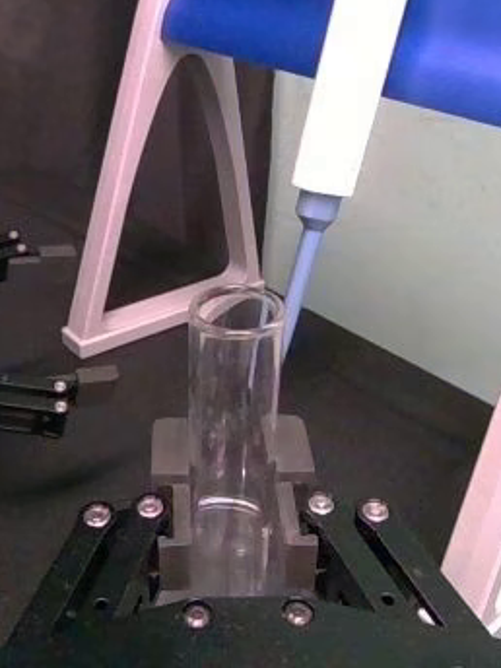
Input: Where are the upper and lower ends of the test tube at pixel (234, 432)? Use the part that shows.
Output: (226, 286) and (243, 595)
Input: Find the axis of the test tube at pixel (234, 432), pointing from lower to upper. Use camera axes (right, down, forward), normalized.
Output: [-0.04, -0.93, -0.38]
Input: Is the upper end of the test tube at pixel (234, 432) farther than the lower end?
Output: No.
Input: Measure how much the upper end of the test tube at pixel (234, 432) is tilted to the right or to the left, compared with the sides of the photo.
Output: Left by 3 deg.
